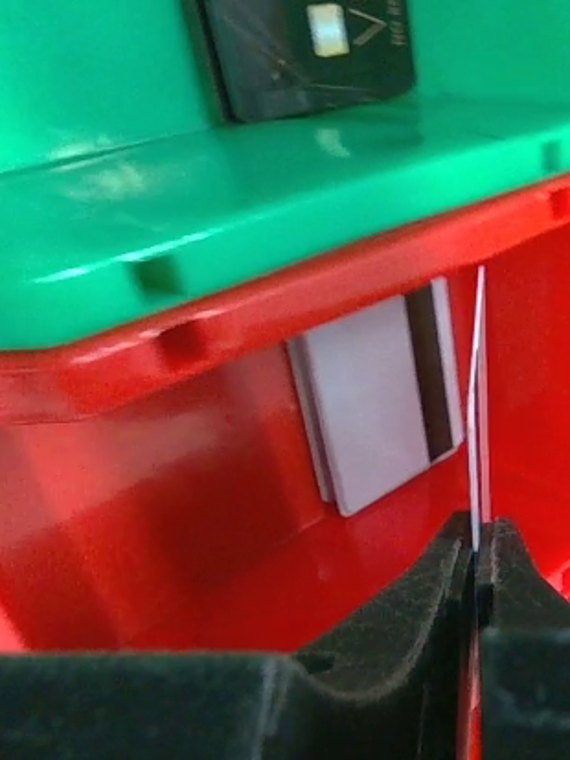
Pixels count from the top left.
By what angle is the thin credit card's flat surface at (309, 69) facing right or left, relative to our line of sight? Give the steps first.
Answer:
Normal (right, down, forward): x=0.50, y=0.27, z=-0.82
Result: Right by 32°
